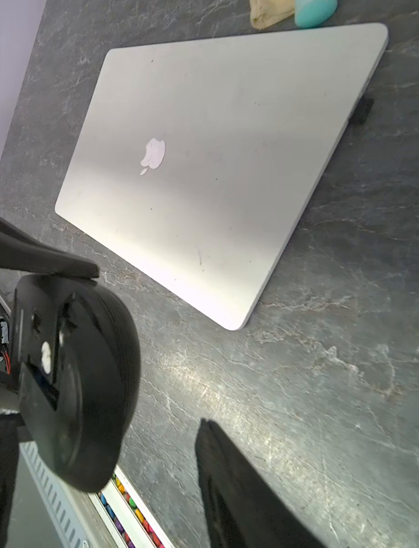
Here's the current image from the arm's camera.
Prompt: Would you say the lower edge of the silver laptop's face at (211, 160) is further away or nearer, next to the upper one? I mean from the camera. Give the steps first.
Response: Normal (right, down, forward): x=-0.46, y=-0.14, z=-0.88
Result: nearer

